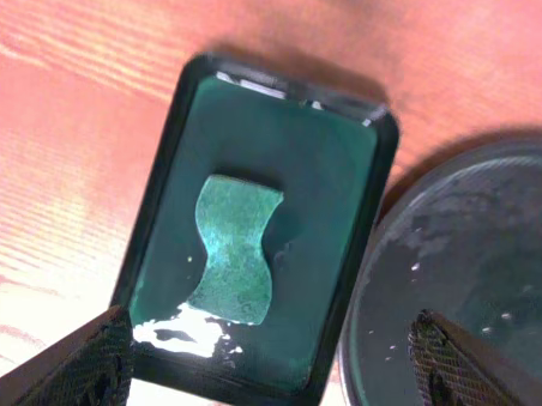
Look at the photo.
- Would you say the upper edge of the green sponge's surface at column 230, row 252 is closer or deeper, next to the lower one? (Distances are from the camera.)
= closer
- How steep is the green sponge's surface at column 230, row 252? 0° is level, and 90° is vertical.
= 7 degrees
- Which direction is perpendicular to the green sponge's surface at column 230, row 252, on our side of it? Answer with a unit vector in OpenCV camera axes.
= [-0.01, 0.11, -0.99]
